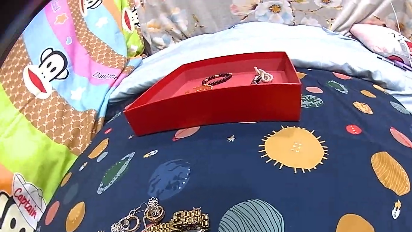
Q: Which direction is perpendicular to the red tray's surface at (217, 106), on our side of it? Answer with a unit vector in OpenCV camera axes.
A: [-0.25, 0.53, -0.81]
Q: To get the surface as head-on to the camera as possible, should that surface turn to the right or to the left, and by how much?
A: Turn it 14° right
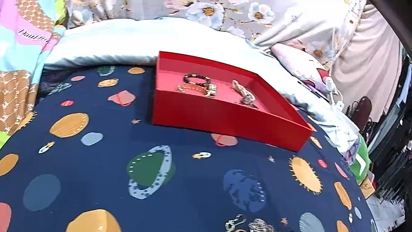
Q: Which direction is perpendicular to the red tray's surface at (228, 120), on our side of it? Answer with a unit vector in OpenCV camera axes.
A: [0.16, 0.55, -0.82]
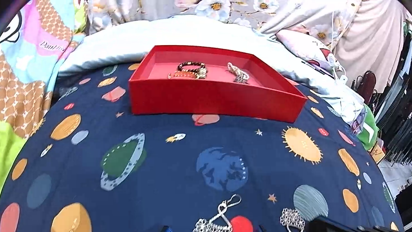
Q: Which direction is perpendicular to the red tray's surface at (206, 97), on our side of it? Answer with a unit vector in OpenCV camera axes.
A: [0.12, 0.59, -0.80]
